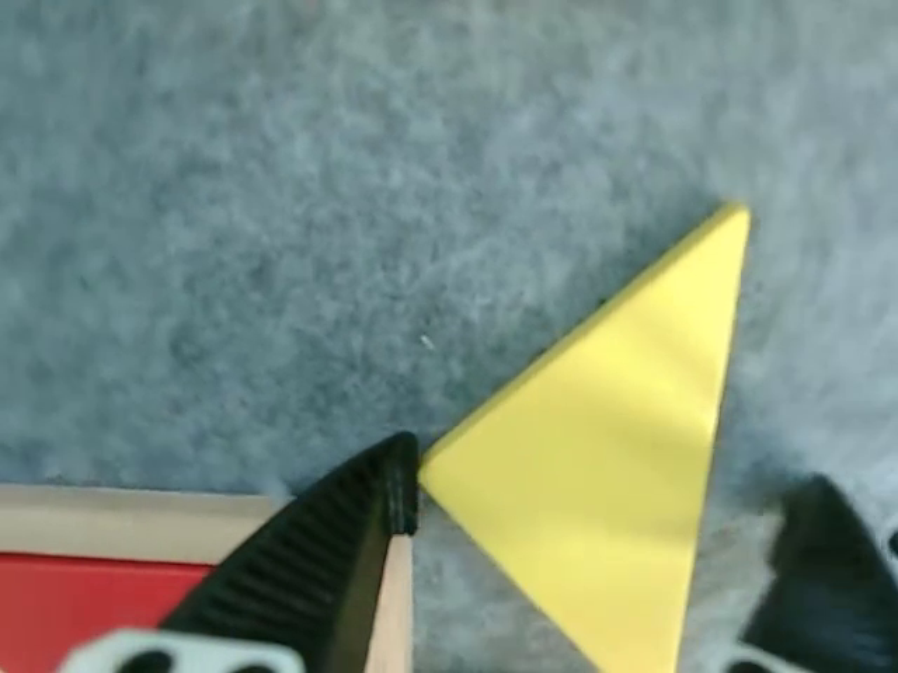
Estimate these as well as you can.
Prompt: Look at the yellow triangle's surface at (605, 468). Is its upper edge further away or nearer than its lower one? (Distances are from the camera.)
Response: nearer

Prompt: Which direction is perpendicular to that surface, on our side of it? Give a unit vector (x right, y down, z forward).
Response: (-0.13, 0.30, -0.95)

